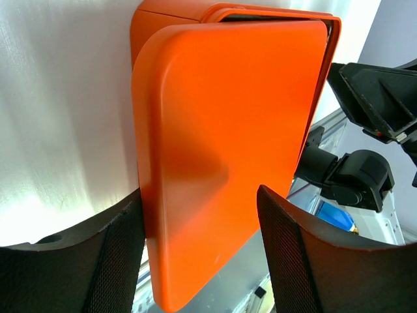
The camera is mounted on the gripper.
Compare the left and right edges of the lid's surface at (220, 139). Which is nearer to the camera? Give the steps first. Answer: Normal (right, down, forward): (0.76, 0.38, -0.54)
Result: Left
